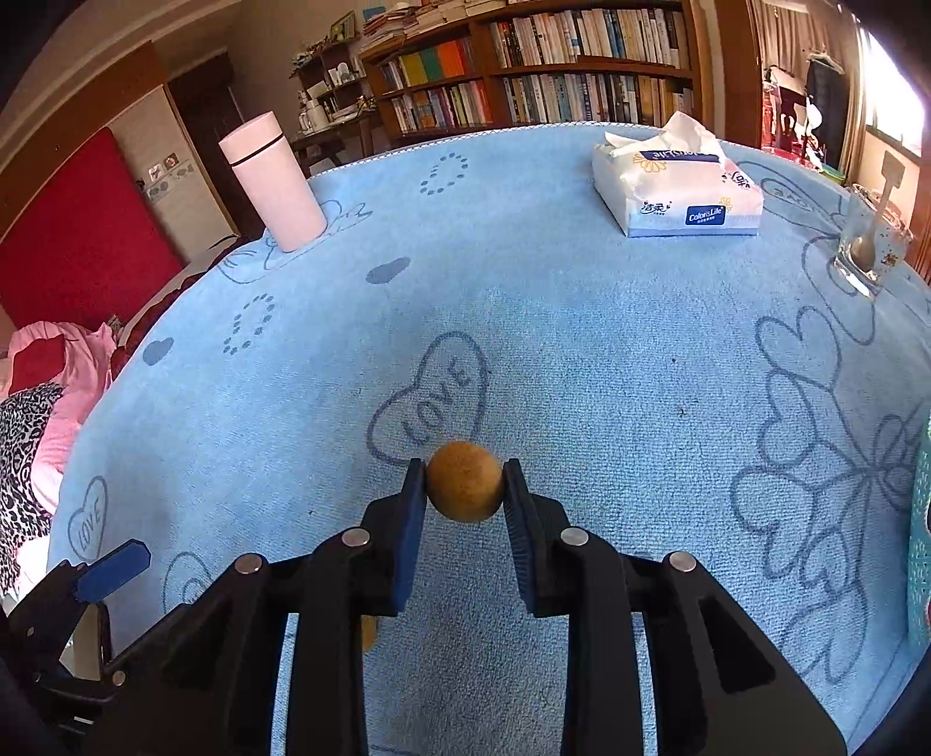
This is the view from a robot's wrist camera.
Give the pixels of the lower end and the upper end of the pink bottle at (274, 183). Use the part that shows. (306, 244) and (245, 123)
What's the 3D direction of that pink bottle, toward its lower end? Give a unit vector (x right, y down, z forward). (0.16, 0.55, 0.82)
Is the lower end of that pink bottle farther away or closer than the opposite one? farther away
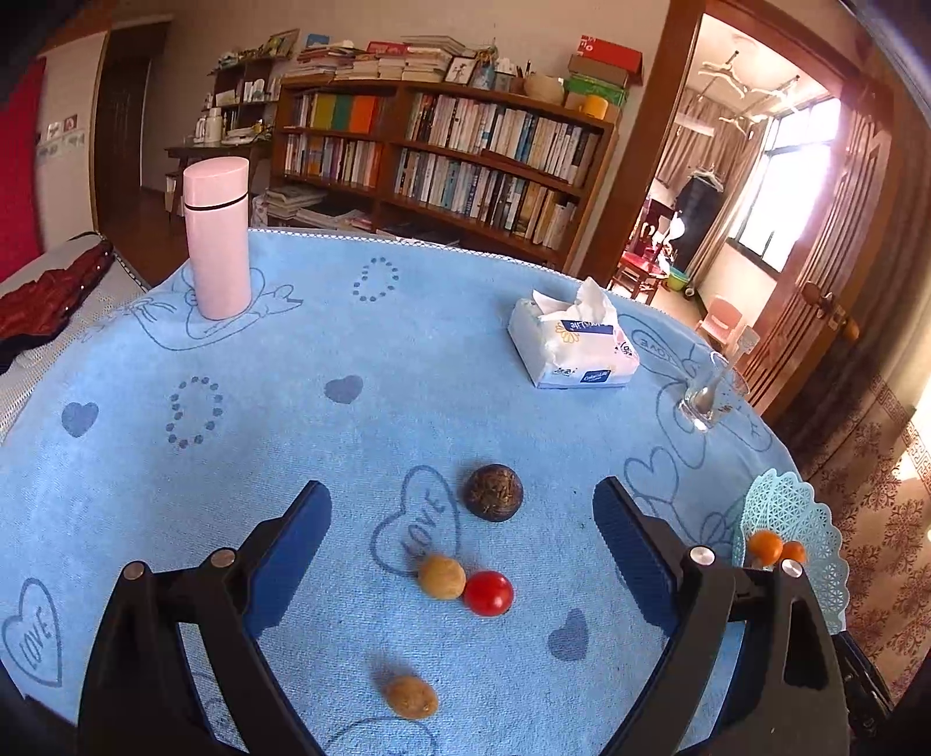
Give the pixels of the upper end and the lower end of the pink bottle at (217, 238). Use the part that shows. (217, 157) and (226, 318)
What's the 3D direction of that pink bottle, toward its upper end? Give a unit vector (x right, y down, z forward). (0.31, -0.65, -0.69)
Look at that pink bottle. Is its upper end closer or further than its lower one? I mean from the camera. closer
